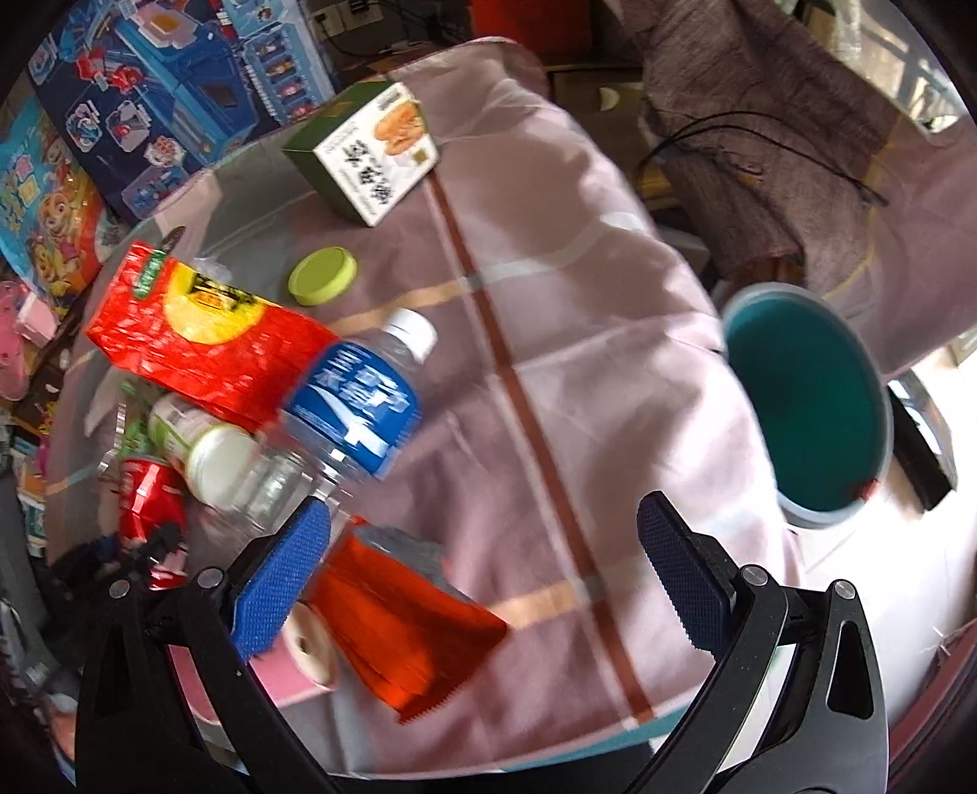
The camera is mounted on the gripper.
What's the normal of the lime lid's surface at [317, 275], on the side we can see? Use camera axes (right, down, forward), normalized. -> x=-0.15, y=-0.40, z=-0.90
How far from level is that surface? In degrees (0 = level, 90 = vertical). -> 1 deg
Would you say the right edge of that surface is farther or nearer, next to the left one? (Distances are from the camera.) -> nearer
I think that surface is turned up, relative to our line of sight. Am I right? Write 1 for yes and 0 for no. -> 1
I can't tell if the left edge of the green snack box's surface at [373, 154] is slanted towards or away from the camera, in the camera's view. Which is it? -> towards
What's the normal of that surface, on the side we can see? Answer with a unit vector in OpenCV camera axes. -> x=0.77, y=0.51, z=-0.38
